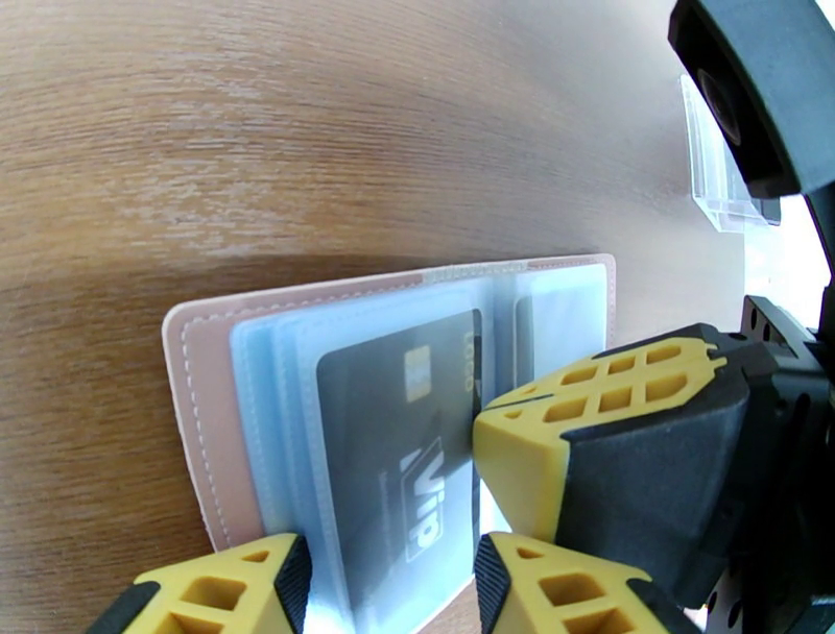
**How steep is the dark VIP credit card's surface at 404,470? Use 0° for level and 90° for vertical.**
8°

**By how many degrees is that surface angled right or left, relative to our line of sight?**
right by 48°

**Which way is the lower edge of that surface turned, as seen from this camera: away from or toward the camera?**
away

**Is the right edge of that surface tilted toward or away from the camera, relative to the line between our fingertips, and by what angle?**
away by 43°

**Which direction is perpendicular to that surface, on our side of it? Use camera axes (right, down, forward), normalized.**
(0.71, 0.10, -0.69)

